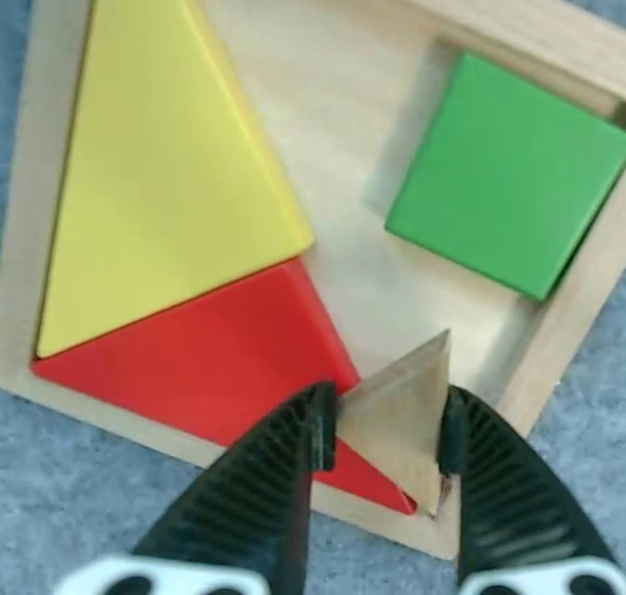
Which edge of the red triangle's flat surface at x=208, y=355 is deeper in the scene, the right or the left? The left edge.
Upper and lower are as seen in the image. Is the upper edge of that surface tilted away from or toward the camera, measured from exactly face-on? Toward the camera.
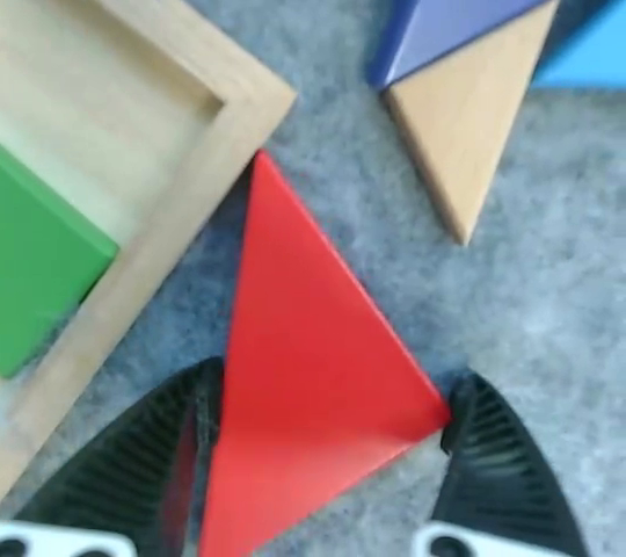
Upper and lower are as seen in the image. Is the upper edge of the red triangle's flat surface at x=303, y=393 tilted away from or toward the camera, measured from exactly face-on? Toward the camera.
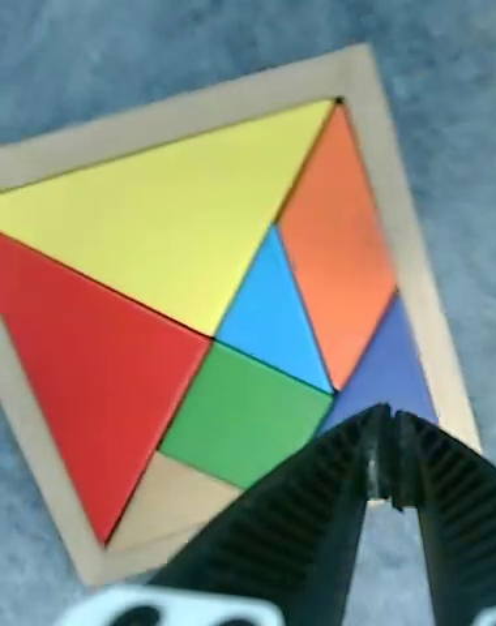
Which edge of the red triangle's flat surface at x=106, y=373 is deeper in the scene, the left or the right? The left edge.
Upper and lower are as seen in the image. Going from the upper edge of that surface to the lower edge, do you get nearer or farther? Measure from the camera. Farther.
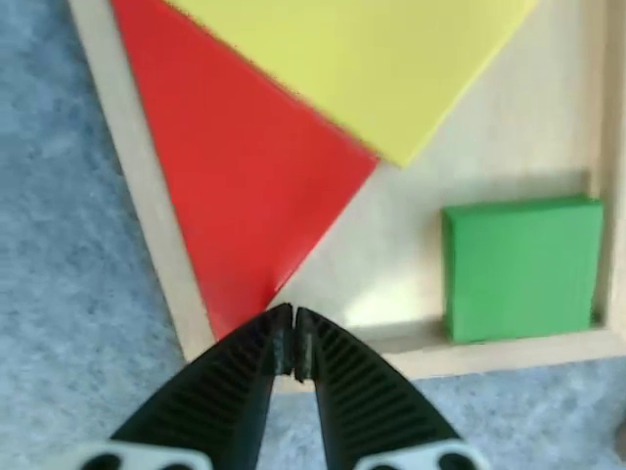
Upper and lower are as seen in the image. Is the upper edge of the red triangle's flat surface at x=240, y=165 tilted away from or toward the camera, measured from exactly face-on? Toward the camera.
